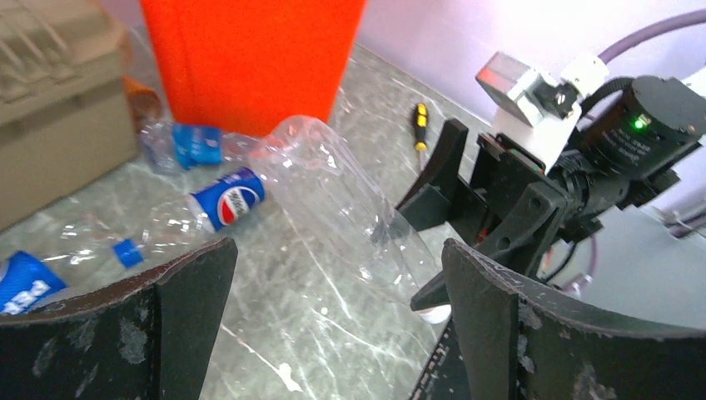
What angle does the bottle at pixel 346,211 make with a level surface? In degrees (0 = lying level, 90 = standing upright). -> 36 deg
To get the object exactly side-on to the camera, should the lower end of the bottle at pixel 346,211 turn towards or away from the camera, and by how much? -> turn it 31 deg towards the camera
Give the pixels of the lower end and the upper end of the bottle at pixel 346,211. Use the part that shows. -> 421,292 and 271,131
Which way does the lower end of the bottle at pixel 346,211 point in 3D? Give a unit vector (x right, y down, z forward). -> (0.59, 0.66, 0.46)
